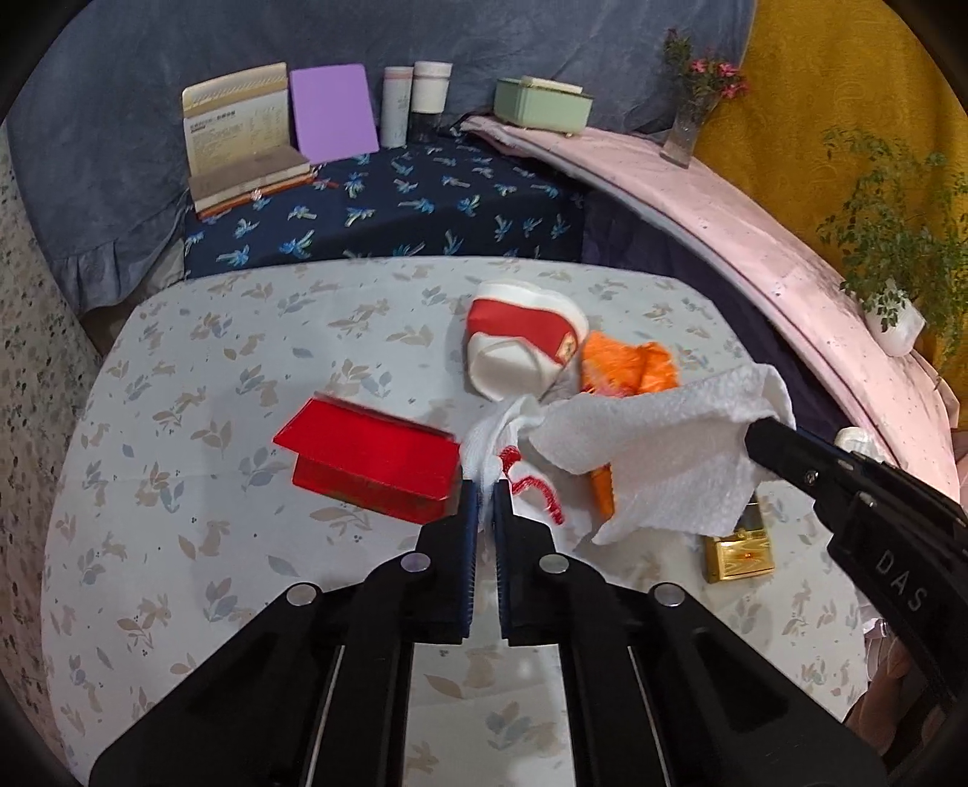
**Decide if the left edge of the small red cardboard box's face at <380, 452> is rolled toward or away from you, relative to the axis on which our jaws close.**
toward me

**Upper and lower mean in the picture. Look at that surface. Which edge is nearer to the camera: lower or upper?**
the lower edge

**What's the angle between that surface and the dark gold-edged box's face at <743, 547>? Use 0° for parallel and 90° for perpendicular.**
14°

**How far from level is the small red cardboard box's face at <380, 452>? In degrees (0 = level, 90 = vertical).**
14°

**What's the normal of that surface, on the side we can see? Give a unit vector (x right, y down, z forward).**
x=0.16, y=-0.78, z=-0.61

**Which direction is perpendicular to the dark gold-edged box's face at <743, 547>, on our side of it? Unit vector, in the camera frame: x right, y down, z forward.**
x=0.11, y=-0.61, z=-0.78

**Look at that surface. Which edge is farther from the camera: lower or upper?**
the upper edge

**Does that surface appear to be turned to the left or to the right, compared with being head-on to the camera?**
to the right

